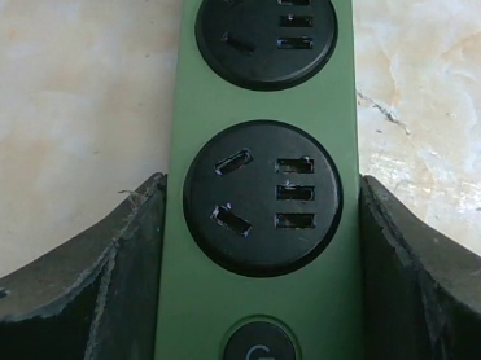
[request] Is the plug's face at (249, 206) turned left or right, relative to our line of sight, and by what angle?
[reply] 1 degree left
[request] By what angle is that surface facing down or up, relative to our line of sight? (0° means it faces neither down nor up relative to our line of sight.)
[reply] 15 degrees up
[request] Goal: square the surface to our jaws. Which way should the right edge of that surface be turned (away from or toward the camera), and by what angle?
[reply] 0 degrees
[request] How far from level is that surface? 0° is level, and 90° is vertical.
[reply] 5 degrees
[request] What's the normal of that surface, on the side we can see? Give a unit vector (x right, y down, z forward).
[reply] x=-0.04, y=-0.31, z=-0.95
